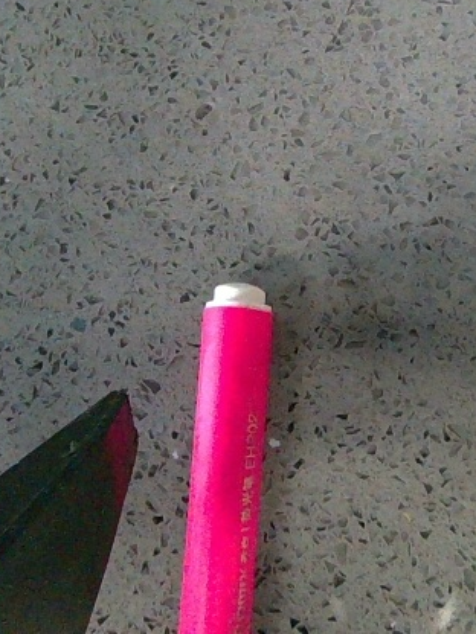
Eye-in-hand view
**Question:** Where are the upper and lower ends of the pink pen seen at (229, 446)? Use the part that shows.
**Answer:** (238, 283) and (220, 633)

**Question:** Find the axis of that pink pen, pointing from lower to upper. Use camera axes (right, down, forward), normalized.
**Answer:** (0.05, -0.99, 0.10)

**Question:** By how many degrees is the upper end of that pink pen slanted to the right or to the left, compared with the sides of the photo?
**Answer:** 3° right

